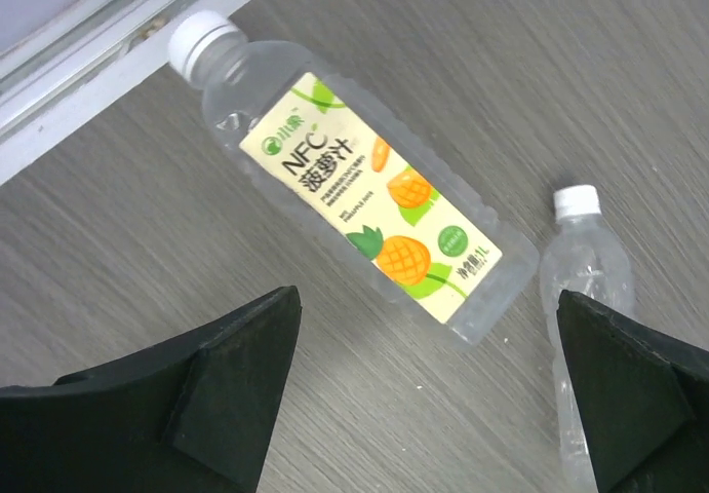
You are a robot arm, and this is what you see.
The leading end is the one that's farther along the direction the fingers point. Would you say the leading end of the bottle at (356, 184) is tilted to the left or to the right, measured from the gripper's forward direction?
to the left
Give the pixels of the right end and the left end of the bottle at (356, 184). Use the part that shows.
(500, 317) and (182, 23)
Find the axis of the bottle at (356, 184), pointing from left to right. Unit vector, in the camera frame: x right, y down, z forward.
(0.74, 0.67, 0.00)
